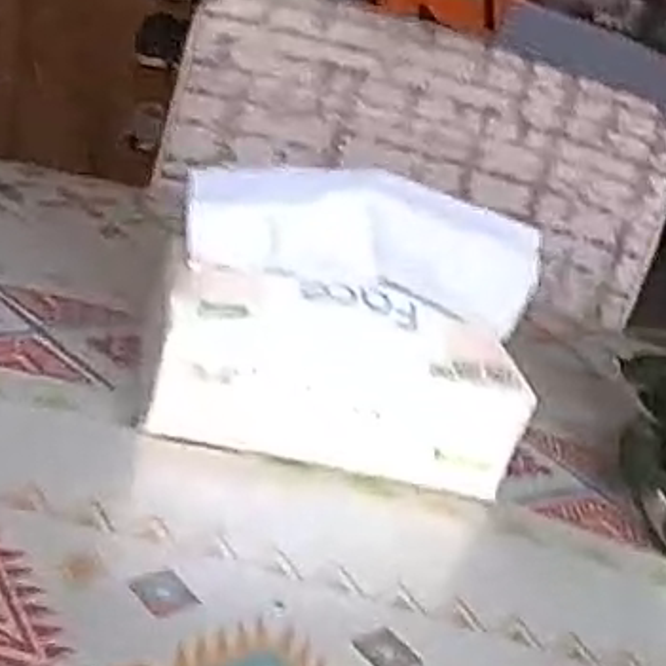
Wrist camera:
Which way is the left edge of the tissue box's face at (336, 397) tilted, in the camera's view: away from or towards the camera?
towards the camera
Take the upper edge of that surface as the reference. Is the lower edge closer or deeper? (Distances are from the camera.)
deeper
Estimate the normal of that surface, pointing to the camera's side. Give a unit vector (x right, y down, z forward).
x=0.14, y=0.38, z=-0.92
